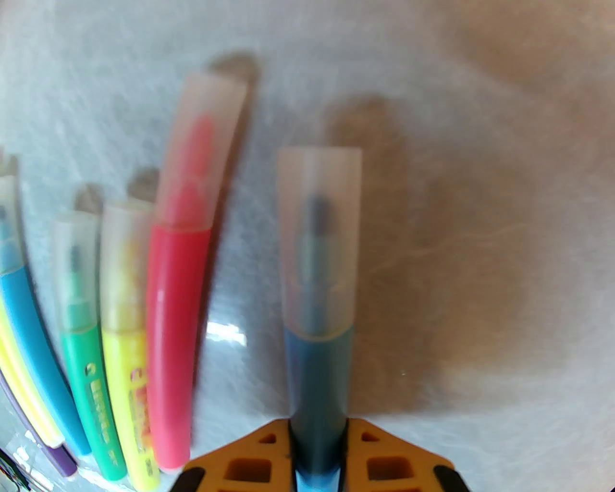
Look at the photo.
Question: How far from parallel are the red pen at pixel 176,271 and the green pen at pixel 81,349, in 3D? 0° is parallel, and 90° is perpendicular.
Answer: 1°

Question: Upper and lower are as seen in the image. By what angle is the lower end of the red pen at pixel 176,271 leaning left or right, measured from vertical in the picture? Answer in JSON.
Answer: {"direction": "left", "degrees": 6}

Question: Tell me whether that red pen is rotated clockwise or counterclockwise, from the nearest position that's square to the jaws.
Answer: Clockwise

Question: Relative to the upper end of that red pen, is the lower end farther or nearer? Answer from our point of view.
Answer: Farther

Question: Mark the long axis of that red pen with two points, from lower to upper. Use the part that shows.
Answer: 174,470 and 218,75

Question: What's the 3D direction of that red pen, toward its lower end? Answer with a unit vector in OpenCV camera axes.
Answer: [-0.23, 0.96, 0.18]

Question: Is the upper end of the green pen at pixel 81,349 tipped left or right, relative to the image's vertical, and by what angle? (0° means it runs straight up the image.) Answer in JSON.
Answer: {"direction": "left", "degrees": 8}

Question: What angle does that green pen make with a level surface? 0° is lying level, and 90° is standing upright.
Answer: 3°

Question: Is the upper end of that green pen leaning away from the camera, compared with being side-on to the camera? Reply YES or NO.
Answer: NO

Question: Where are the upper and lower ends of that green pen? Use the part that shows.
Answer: 76,212 and 116,480

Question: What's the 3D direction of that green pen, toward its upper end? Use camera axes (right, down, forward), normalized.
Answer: [0.21, -0.96, -0.20]

